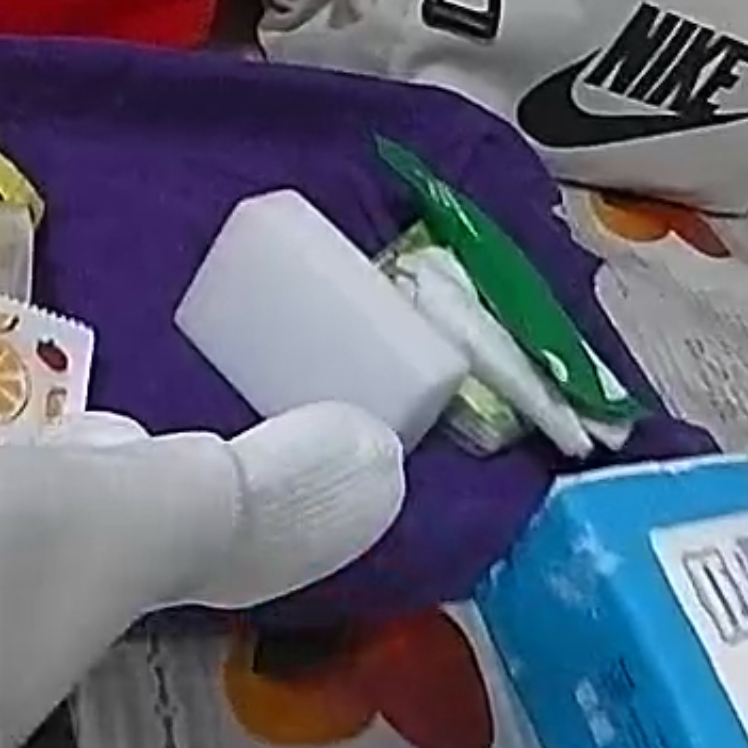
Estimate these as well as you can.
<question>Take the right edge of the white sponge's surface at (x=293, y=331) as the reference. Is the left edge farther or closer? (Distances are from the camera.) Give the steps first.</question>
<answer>Normal (right, down, forward): [-0.50, 0.20, -0.84]
Result: Farther.</answer>
